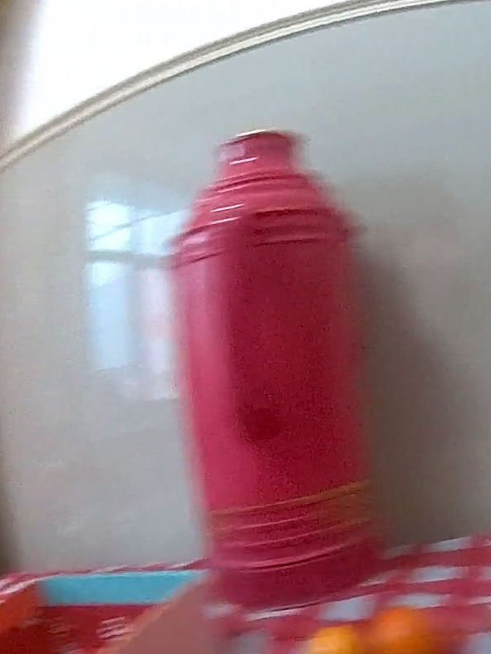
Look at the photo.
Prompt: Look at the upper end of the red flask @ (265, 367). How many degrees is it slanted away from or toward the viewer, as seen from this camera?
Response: 1° away from the viewer.

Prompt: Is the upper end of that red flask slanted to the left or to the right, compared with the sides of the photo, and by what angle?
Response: 4° to the left.

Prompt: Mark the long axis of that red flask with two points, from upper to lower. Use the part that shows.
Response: (265, 131) and (295, 604)

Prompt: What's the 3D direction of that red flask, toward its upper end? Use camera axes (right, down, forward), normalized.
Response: (-0.09, -0.99, 0.08)

